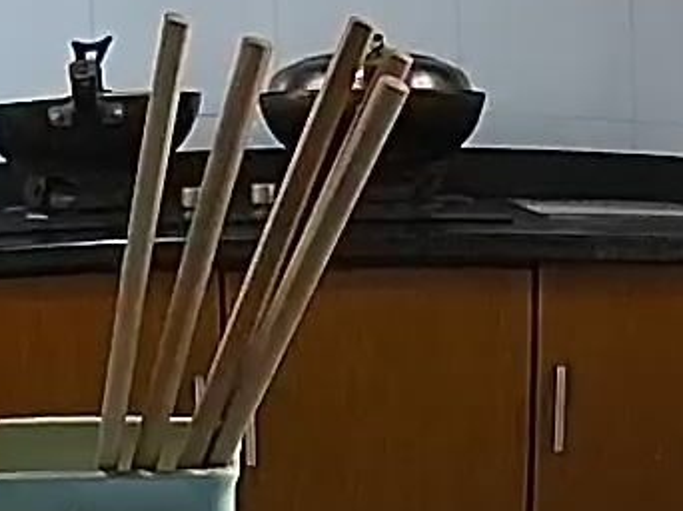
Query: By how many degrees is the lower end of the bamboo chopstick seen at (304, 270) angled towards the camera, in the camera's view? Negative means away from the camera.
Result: -23
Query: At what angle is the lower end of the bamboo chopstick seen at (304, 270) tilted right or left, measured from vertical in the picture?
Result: 25° left
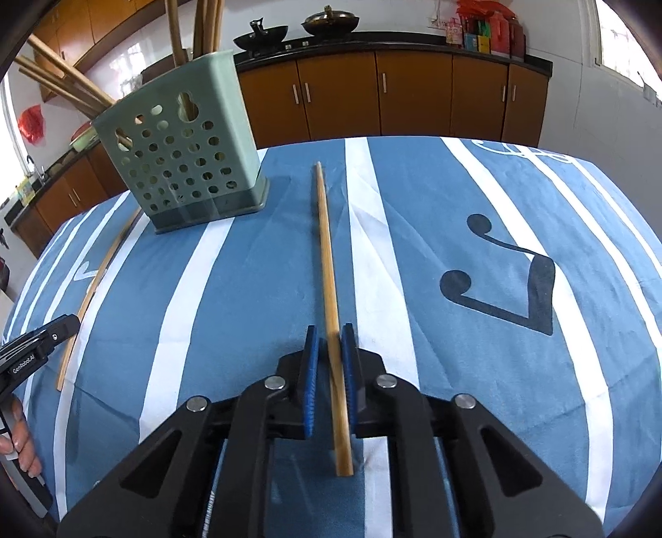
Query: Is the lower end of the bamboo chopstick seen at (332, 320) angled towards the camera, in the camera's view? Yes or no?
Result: yes
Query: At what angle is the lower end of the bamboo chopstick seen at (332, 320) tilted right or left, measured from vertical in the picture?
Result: 5° right
